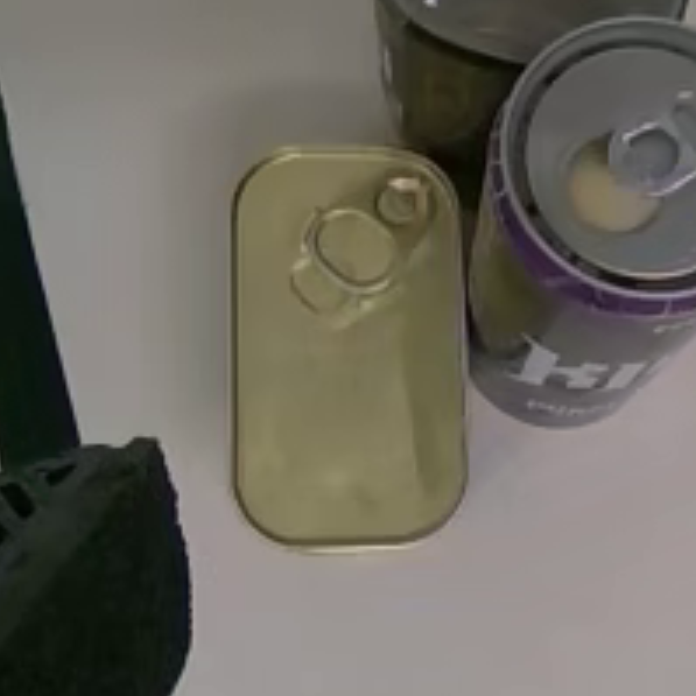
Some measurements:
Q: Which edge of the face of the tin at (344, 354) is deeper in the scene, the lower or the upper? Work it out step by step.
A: Normal (right, down, forward): x=-0.07, y=-0.20, z=-0.98
Result: upper
